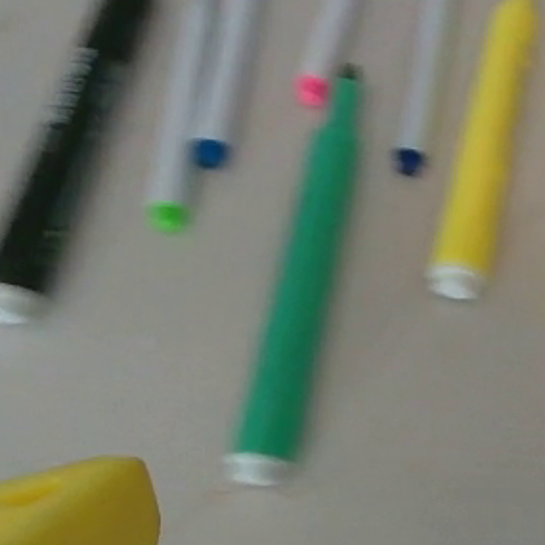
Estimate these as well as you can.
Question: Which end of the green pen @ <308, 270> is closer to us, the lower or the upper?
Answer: lower

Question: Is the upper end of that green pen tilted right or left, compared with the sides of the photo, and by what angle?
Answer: right by 13 degrees

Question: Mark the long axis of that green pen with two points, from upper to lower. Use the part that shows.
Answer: <355, 67> and <259, 485>

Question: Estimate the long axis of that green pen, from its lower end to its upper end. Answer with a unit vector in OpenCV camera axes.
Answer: (0.21, -0.92, 0.31)

